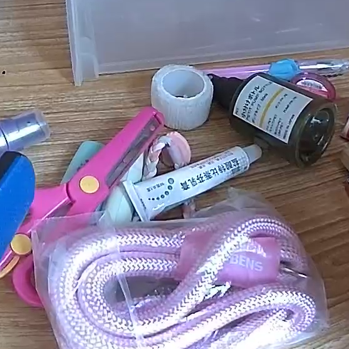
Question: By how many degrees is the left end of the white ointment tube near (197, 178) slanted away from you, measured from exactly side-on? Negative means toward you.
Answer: -26

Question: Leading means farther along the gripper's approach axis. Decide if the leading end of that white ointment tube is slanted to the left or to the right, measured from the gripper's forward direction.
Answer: right

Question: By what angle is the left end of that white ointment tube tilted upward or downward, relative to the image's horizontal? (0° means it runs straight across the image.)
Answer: 24 deg down

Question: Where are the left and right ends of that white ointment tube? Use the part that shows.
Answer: (132, 205) and (260, 148)

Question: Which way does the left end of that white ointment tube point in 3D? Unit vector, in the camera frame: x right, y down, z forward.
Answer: (-0.85, 0.37, -0.38)

